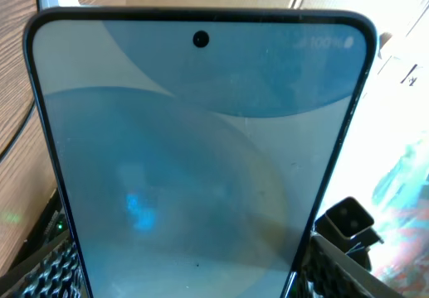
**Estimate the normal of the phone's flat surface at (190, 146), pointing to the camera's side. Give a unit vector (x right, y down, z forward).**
x=0.10, y=0.47, z=-0.88

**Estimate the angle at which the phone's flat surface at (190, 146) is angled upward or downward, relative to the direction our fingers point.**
2 degrees downward

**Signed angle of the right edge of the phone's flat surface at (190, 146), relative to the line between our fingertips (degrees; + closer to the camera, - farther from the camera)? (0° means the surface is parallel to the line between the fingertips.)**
1

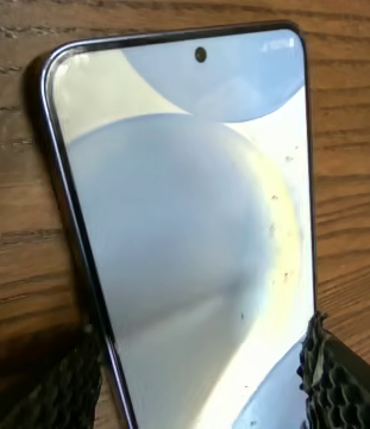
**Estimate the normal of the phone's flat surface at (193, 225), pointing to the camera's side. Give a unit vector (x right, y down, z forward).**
x=0.54, y=0.20, z=-0.82

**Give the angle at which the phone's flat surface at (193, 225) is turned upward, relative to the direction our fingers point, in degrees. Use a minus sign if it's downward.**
13

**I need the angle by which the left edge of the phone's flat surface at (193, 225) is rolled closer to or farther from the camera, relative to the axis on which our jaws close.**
33 degrees closer to the camera

